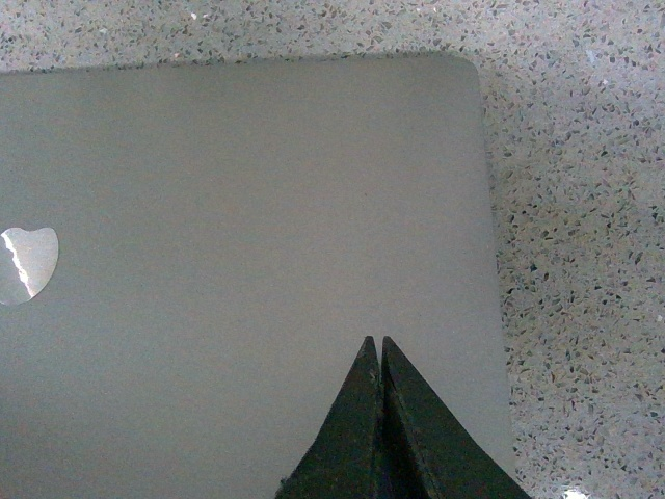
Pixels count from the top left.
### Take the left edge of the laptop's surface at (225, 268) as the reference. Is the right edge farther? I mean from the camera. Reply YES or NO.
NO

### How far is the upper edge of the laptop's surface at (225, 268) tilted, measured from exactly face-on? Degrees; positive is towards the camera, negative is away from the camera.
-4

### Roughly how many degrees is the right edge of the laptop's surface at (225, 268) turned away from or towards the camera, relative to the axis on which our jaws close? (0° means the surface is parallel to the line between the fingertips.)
towards the camera by 8 deg

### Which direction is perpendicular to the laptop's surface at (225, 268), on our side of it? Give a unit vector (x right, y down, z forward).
(-0.14, -0.11, -0.98)

